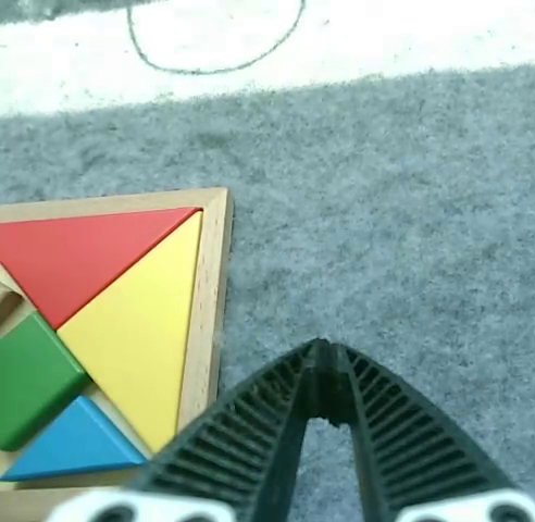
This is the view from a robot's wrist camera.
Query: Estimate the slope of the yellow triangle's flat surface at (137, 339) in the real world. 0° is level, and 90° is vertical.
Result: 2°
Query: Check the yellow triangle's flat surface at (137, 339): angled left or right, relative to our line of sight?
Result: Left
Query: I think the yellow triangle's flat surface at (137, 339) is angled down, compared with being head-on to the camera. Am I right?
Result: No
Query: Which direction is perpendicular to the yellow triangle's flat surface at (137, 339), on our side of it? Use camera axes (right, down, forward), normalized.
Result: x=-0.24, y=-0.43, z=-0.87
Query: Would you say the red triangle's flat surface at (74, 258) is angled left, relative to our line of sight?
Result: Yes
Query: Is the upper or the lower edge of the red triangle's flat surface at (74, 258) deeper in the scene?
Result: Upper
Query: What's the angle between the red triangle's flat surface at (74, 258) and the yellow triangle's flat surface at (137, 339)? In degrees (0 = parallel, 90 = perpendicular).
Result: 2°
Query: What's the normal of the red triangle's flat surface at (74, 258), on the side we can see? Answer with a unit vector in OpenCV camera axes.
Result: x=-0.26, y=-0.45, z=-0.85
